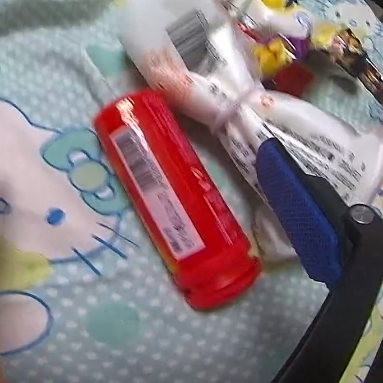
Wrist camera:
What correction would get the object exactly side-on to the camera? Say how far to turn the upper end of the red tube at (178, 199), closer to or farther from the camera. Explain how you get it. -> Ends: upper (124, 95); lower (232, 300)
Axis, lower to upper (right, down, forward): (-0.47, -0.88, 0.02)
Result: Turn it closer to the camera by 1°.
